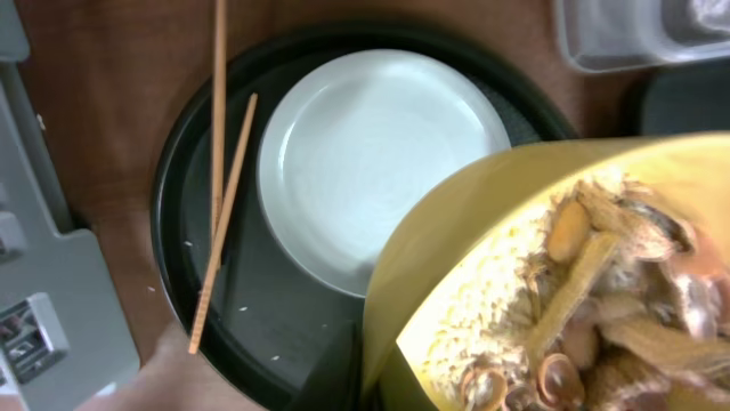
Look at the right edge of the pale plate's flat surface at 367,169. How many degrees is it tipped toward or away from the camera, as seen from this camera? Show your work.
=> Normal (right, down, forward): x=-0.14, y=0.29, z=-0.95
Result: toward by 8 deg
